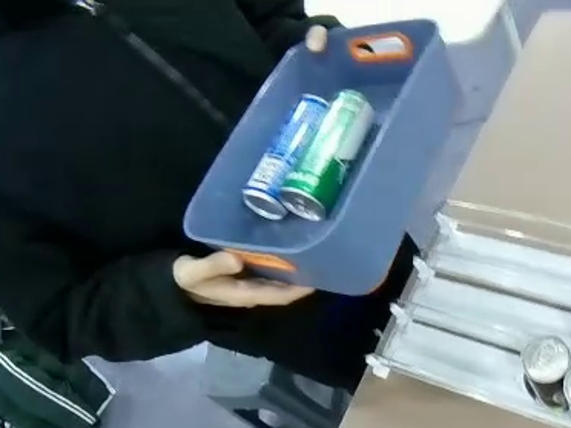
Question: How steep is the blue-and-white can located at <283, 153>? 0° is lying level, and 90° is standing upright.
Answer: 1°

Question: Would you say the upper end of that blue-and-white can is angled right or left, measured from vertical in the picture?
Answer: right

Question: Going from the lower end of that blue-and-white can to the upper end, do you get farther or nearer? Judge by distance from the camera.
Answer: farther

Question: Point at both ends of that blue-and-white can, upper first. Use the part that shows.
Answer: <319, 96> and <250, 210>

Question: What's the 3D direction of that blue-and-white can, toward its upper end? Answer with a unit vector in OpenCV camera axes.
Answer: (0.45, -0.84, 0.30)

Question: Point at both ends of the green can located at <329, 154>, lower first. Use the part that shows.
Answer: <297, 215> and <362, 94>

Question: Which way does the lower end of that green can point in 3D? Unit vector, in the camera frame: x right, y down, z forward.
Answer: (-0.41, 0.84, -0.35)

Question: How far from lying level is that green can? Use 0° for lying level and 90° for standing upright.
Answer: 0°

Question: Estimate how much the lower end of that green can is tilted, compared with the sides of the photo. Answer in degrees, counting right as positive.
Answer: -28

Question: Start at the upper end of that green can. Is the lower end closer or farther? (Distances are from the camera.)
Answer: closer

